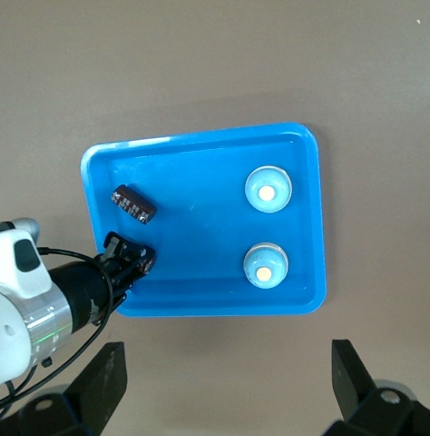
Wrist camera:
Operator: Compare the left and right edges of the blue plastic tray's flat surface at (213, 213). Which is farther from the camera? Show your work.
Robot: Normal (right, down, forward): x=-0.25, y=0.23, z=-0.94
Result: left
